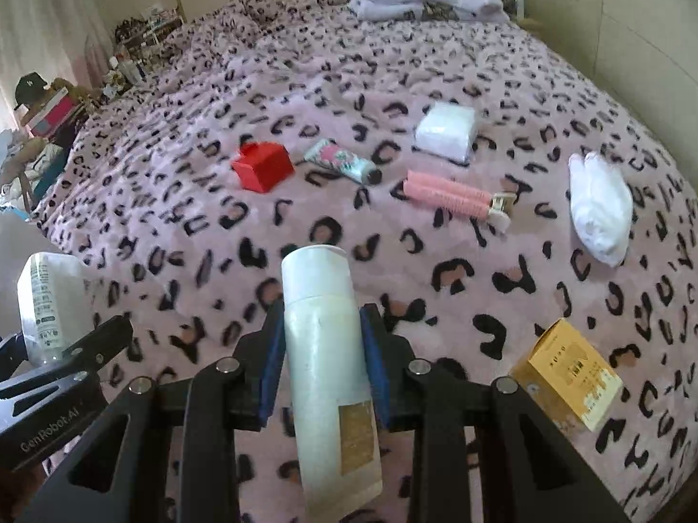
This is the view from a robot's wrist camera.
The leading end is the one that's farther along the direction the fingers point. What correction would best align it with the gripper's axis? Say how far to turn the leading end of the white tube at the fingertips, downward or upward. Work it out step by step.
Ends: upper <316, 245>; lower <343, 522>
Axis, lower to upper (right, down, forward): (-0.12, -0.95, 0.30)
Fingers: (-0.09, -0.35, 0.93)
Result: turn it down by 52°
